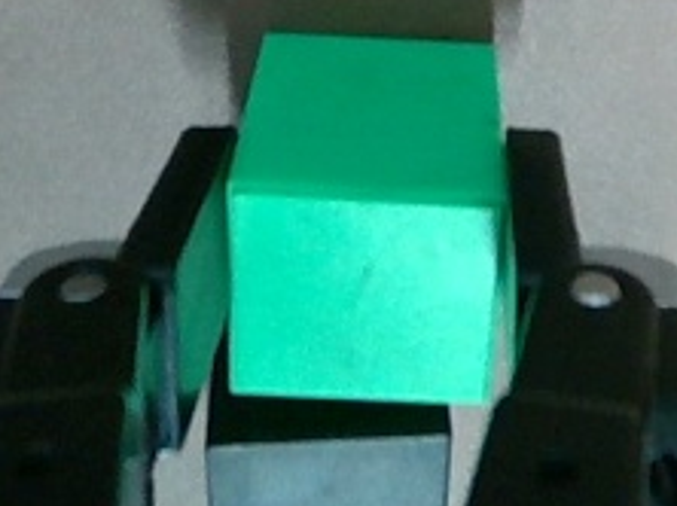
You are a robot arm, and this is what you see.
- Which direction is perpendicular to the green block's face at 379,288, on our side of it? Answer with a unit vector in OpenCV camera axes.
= (-0.09, 0.59, -0.80)
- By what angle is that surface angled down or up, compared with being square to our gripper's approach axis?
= Down by 10°
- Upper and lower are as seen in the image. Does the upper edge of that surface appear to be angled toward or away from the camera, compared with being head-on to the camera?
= Toward
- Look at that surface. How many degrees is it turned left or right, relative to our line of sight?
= Left by 4°
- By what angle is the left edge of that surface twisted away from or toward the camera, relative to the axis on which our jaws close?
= Away by 1°
